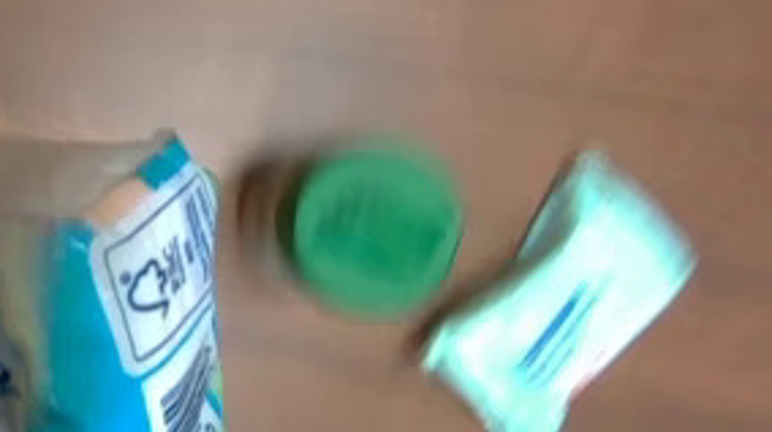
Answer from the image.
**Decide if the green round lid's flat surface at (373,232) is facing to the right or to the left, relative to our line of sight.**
right

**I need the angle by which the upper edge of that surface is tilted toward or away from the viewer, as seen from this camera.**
2 deg toward

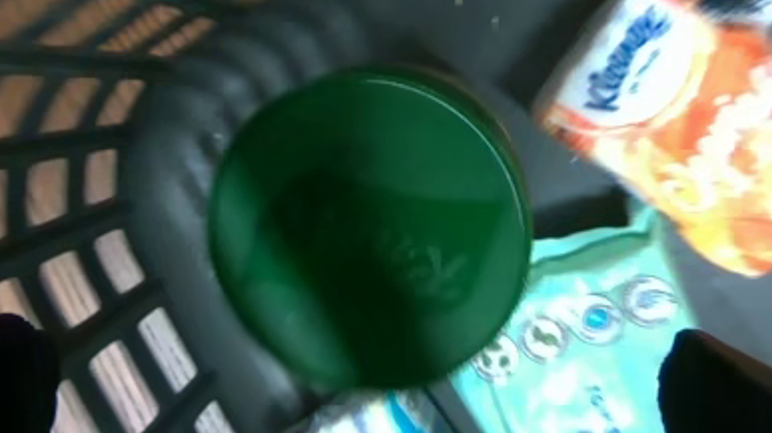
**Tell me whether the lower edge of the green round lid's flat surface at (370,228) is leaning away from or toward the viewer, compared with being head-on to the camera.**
away

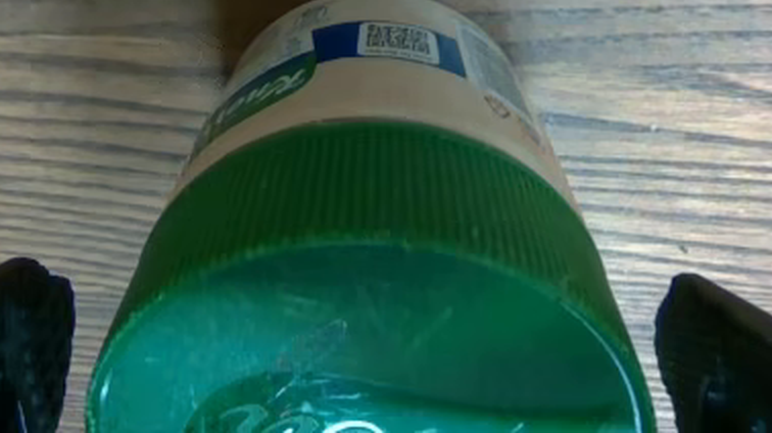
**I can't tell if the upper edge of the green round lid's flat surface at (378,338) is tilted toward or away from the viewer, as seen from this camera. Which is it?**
toward

